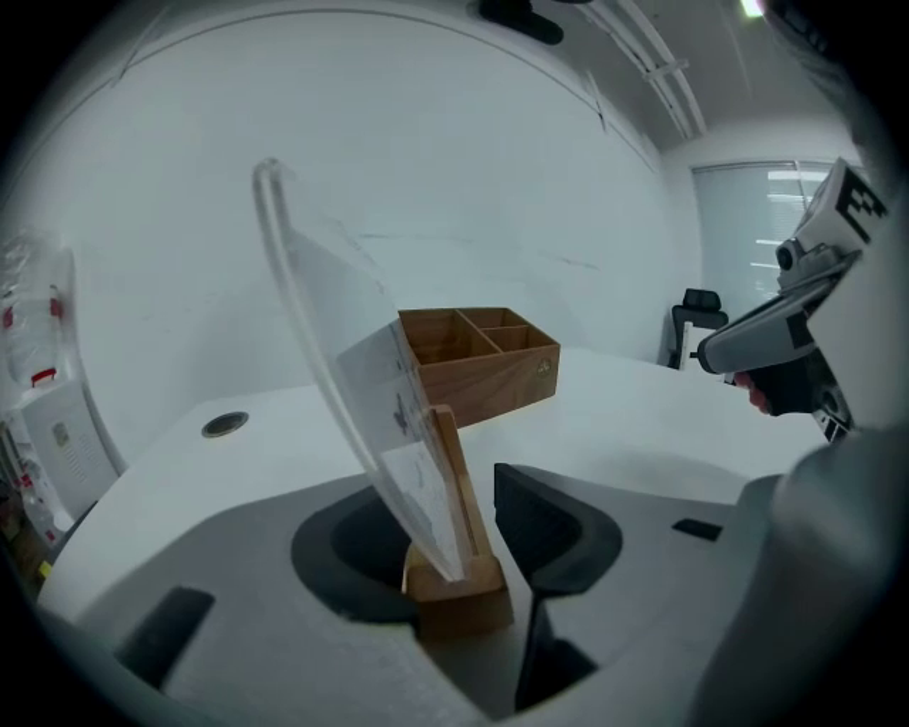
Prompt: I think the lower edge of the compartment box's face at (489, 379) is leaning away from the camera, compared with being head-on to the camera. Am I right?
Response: Yes.

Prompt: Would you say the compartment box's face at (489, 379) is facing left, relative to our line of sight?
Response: No.

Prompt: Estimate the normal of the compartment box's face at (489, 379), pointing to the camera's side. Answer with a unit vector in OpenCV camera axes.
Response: (0.47, 0.25, -0.85)

